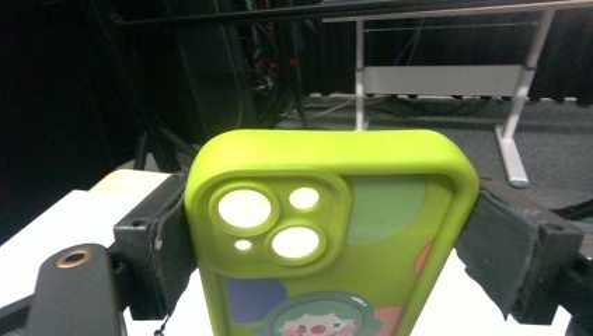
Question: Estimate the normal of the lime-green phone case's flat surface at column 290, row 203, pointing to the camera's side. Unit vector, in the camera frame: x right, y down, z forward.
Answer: x=0.08, y=0.49, z=-0.87

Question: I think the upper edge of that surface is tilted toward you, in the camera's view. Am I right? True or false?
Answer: true

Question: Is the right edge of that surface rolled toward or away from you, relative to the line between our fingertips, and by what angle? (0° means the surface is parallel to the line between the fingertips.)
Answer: away by 4°

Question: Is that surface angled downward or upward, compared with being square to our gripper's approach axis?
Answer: down

